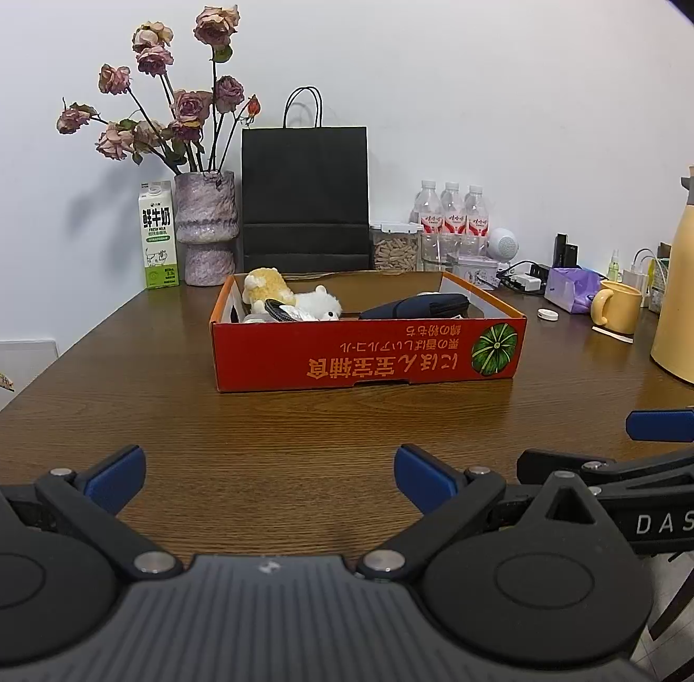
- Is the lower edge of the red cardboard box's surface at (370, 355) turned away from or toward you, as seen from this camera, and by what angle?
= 27 deg away.
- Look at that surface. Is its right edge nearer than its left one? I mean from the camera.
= No.
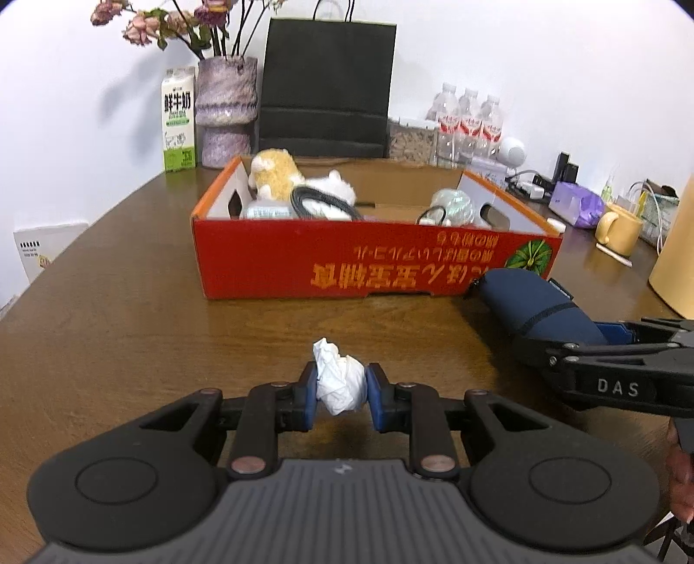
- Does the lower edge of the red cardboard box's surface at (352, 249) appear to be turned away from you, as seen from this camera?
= Yes.
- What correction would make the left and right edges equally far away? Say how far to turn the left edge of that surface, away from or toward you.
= Turn it 10 deg away from me.
